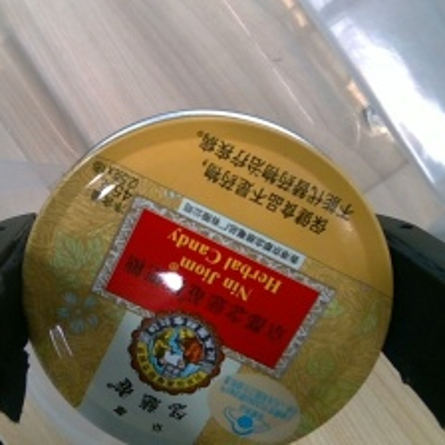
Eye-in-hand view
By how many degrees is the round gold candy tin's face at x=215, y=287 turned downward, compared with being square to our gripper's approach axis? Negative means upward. -8
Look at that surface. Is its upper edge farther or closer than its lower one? closer
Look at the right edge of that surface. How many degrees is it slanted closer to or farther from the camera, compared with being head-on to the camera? farther from the camera by 4°
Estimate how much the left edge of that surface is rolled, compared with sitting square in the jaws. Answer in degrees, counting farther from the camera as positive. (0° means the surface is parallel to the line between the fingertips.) 4
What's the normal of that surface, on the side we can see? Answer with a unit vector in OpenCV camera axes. x=0.08, y=0.20, z=-0.98
